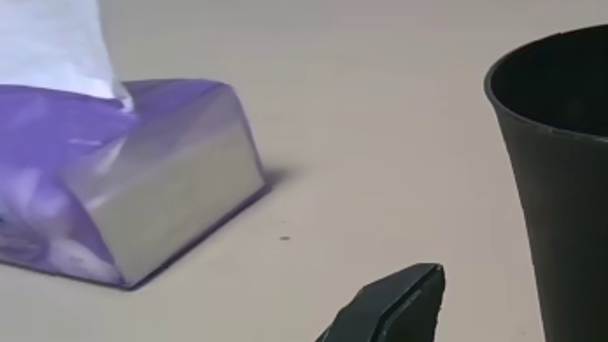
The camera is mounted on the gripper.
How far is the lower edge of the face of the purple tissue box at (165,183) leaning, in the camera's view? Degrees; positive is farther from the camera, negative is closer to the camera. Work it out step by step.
Normal (right, down, forward): (0.75, -0.01, -0.66)
Result: 0
